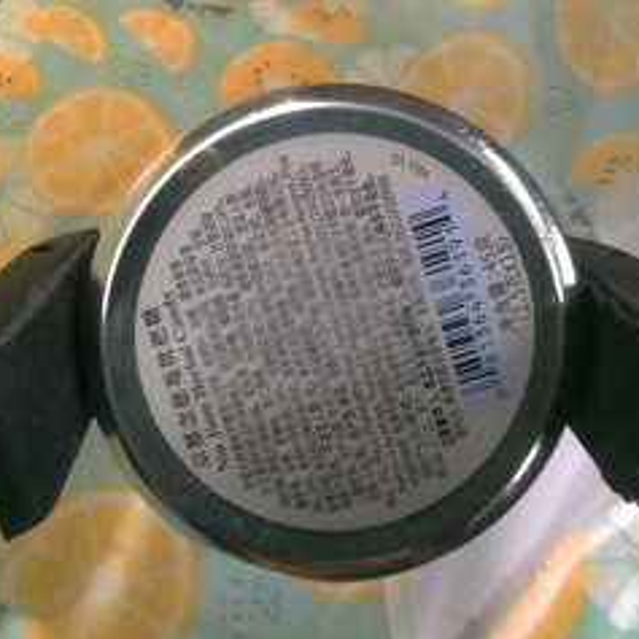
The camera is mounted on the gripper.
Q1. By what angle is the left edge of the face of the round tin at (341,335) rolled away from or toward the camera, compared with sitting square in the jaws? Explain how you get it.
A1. Normal (right, down, forward): x=0.10, y=0.12, z=-0.99
Line between the fingertips: x=1.00, y=0.00, z=0.07
Result: toward by 2 degrees

